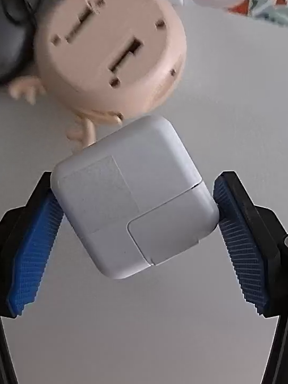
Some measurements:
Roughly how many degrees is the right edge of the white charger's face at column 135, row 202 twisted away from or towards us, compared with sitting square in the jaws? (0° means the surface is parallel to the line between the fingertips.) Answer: 1 degree towards us
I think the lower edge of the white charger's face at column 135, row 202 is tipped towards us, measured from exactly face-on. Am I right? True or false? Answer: False
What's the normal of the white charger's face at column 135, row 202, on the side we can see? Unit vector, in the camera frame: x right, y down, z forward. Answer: [0.00, 0.13, -0.99]
